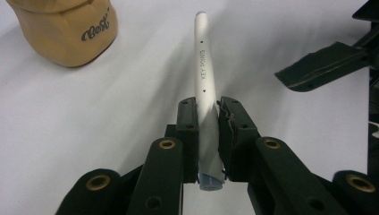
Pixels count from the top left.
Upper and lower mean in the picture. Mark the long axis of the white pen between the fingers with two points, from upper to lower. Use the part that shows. column 200, row 12 and column 212, row 190
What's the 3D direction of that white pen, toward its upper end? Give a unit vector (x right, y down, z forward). [-0.01, -0.86, 0.52]
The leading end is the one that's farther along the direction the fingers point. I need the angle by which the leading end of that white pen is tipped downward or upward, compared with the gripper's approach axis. 41 degrees up.
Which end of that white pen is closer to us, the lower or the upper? Lower.
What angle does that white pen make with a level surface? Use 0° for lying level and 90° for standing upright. 4 degrees.
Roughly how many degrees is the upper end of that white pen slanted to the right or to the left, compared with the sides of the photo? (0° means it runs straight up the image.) 4 degrees left.
